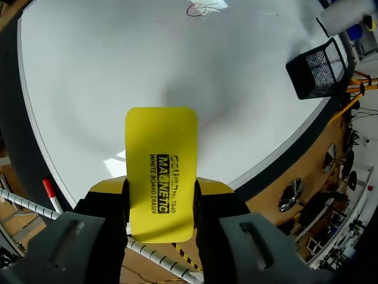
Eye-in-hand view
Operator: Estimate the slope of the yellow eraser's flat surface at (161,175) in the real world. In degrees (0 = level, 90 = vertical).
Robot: 8 deg
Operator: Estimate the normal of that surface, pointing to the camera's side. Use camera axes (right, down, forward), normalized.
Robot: [0.18, 0.05, -0.98]
